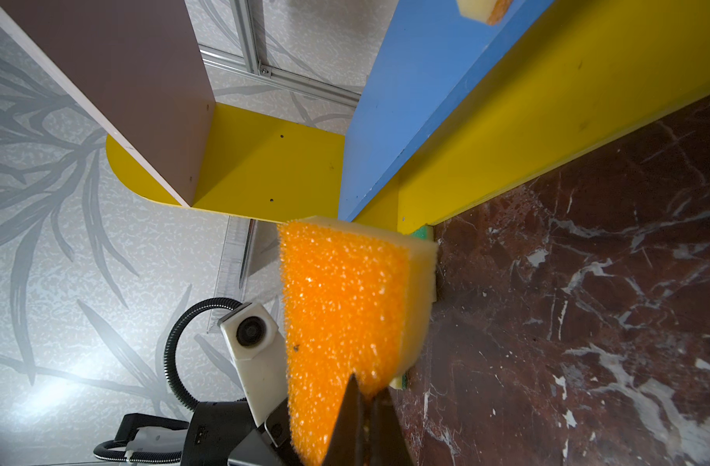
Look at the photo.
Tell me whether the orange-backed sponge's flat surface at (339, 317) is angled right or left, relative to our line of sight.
Left
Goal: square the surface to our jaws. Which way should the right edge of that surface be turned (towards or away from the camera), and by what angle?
Turn it 42° away from the camera
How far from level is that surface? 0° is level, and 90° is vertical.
36°
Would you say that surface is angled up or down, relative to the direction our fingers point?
Up
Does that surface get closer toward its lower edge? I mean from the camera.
No
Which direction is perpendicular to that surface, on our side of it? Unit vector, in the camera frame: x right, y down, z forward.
[-0.68, 0.12, -0.72]
